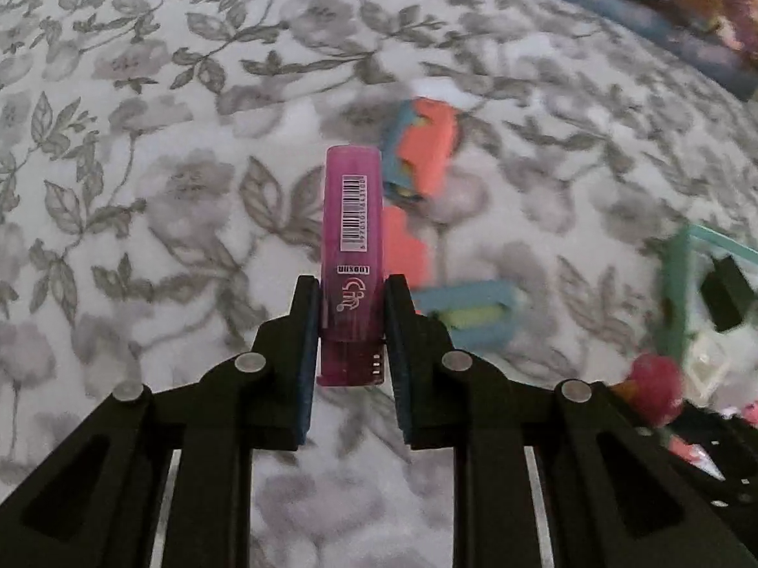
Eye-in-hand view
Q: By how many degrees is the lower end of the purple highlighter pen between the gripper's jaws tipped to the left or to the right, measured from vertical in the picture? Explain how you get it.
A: Ends: lower (351, 386); upper (351, 146)
Result: 0°
